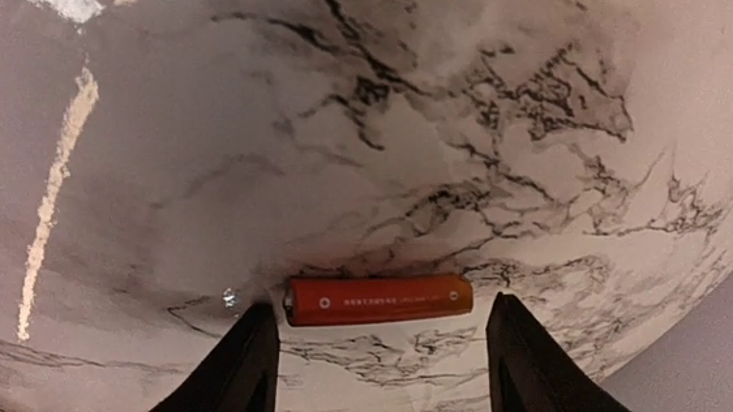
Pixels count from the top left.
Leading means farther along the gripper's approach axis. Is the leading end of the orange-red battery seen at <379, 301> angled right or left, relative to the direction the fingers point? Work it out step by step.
Ends: right <472, 294>; left <284, 302>
Axis, left to right (right, down, forward): (0.90, 0.06, 0.43)
Fingers: (0.01, -0.65, 0.76)
Result: Right
